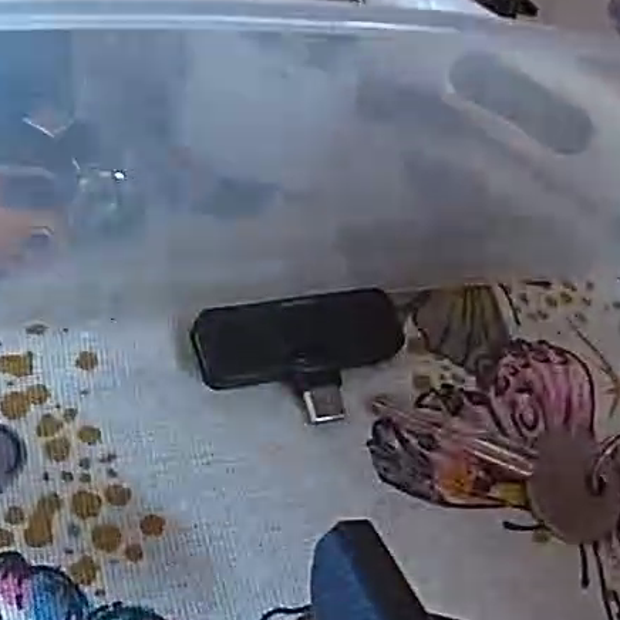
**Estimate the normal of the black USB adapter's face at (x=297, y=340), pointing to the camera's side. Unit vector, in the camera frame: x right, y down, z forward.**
[0.41, -0.48, -0.78]

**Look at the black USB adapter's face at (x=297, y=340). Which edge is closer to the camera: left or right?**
left

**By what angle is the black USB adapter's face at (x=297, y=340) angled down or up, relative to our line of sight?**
29° up

